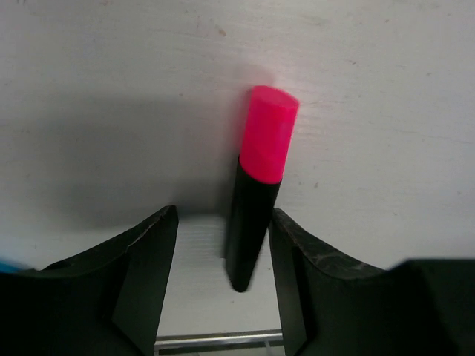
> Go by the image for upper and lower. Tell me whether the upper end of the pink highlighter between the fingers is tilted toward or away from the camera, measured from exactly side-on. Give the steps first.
Ends: upper (276, 87); lower (234, 290)
Axis, lower to upper (right, down, forward): (0.13, -0.83, -0.55)
Result: Toward.
